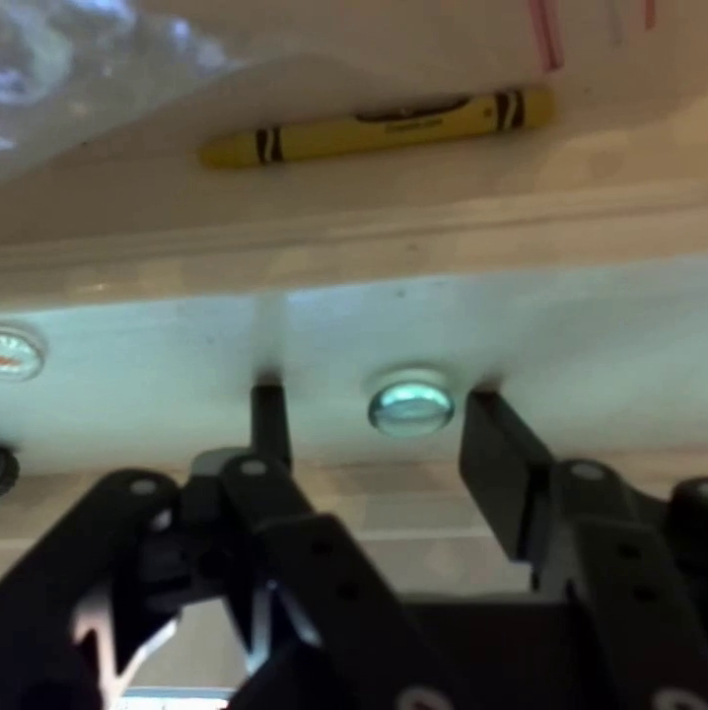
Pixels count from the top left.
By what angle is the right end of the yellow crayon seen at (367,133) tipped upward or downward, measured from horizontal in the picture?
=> upward by 8°
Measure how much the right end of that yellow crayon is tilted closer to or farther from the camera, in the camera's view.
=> closer to the camera by 1°
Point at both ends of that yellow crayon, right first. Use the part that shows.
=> (555,107) and (196,157)
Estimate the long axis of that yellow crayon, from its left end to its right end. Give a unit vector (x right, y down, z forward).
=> x=1.00, y=-0.08, z=-0.06
